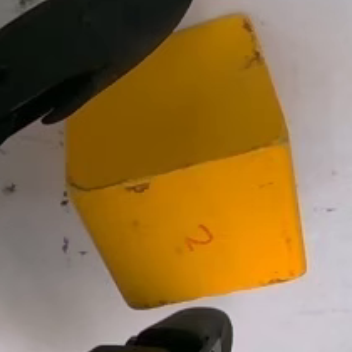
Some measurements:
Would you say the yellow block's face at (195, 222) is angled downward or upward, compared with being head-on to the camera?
Down.

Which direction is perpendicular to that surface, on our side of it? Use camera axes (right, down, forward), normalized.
x=0.10, y=0.67, z=-0.74

